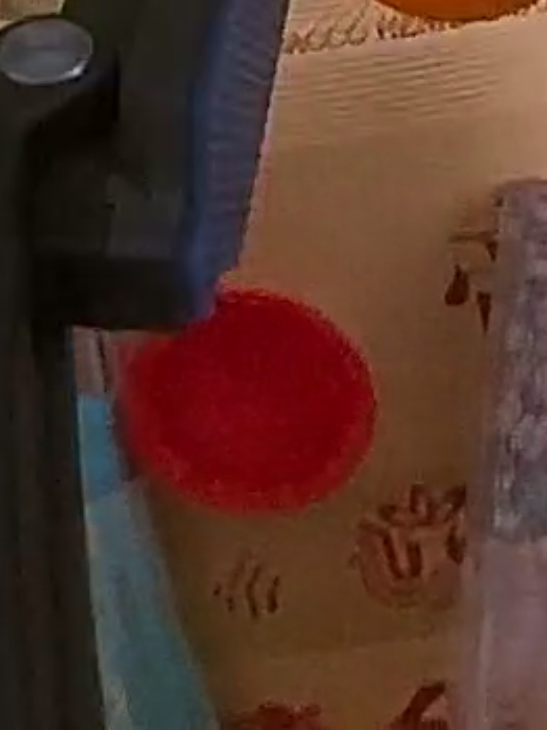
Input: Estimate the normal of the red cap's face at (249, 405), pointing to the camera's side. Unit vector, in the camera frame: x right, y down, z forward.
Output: (0.04, 0.28, -0.96)
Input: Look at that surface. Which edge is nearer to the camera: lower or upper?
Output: Upper.
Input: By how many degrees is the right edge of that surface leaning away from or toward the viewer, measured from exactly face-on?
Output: 1 degree away.
